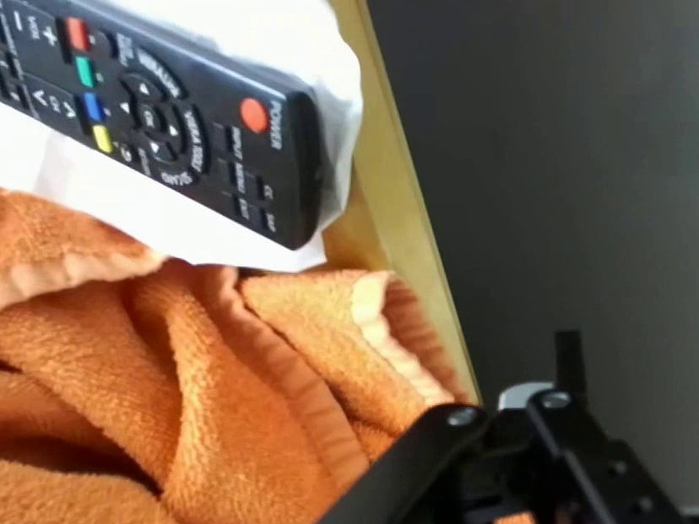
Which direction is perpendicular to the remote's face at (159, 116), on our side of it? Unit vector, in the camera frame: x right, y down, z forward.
(-0.63, 0.43, -0.65)
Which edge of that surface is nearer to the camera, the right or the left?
Right.
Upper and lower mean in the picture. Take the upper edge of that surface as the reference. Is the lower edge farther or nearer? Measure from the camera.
Farther.
